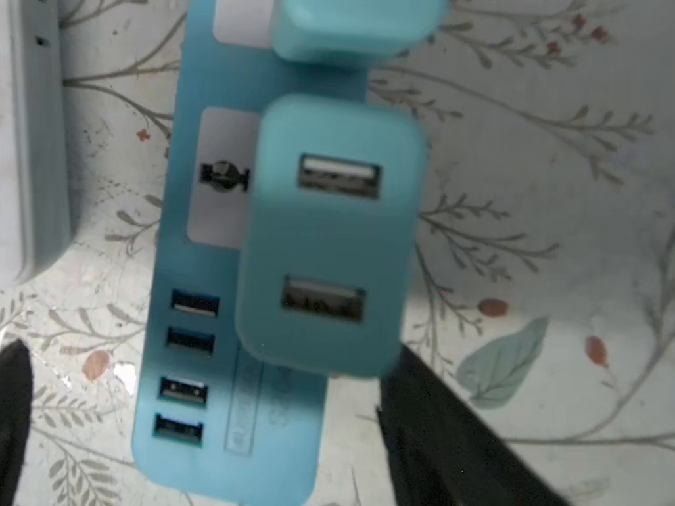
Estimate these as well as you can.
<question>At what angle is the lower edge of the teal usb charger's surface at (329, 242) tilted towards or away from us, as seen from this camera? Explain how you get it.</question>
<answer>Normal (right, down, forward): x=0.15, y=0.25, z=-0.96
Result: 14 deg away from us</answer>
